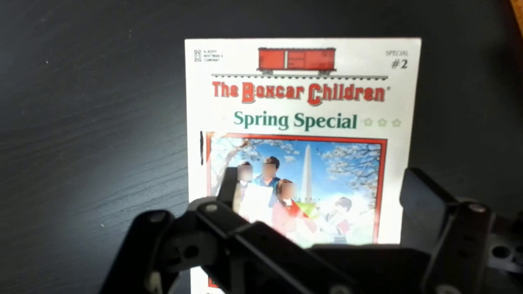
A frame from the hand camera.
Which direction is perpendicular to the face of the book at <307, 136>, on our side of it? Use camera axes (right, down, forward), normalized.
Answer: (-0.15, 0.20, -0.97)
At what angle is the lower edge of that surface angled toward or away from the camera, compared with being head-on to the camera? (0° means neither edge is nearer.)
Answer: 9° away
